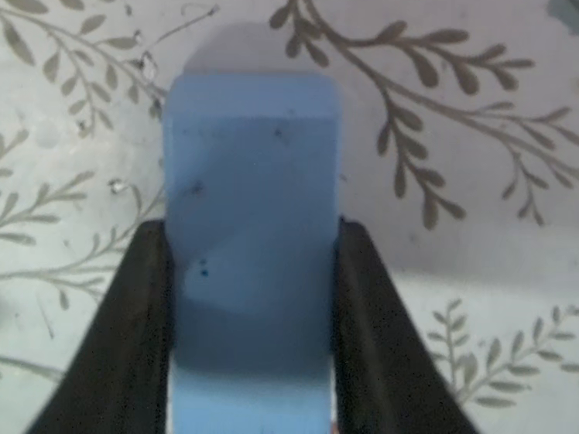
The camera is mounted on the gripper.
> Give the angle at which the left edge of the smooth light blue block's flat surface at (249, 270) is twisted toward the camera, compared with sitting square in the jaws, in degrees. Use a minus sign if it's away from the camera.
-1
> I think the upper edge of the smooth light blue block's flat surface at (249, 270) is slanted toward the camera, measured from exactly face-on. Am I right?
yes
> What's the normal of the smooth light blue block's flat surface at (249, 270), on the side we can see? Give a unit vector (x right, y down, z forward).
x=0.05, y=0.56, z=-0.83
